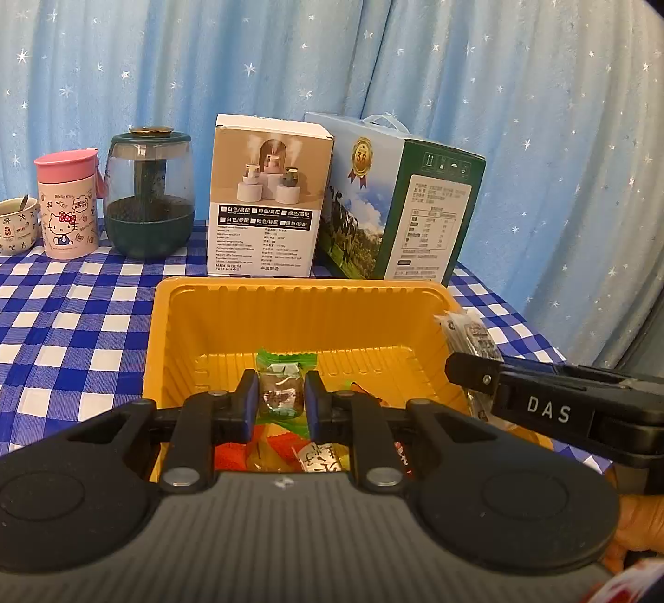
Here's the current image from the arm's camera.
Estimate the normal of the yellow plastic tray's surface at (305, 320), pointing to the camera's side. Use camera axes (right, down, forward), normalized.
[0.33, 0.43, -0.84]
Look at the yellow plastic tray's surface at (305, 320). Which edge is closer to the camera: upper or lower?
upper
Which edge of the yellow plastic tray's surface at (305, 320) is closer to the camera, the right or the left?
left
